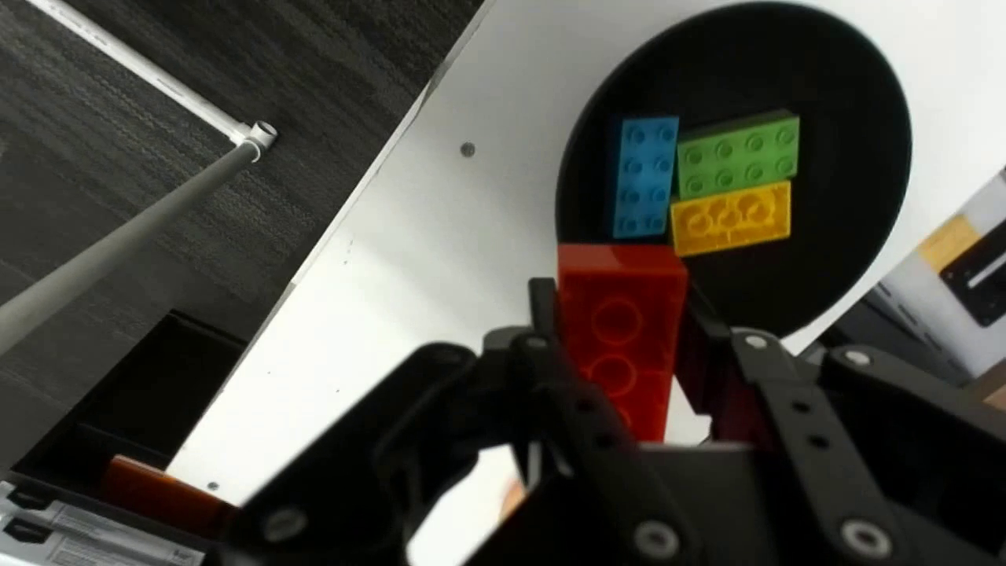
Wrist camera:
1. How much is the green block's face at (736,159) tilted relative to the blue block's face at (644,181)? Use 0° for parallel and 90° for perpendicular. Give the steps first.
Normal (right, down, forward): x=0.03, y=0.38, z=-0.92
Other normal: x=0.23, y=0.41, z=-0.88
Result: 12 degrees
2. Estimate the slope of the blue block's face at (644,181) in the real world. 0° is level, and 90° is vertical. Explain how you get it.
Normal (right, down, forward): x=0.23, y=0.41, z=-0.88
Up: x=0.05, y=0.42, z=-0.91
Result: 10 degrees
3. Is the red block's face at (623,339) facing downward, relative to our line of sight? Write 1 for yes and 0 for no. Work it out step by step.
Normal (right, down, forward): x=-0.07, y=0.35, z=-0.93
Result: 1
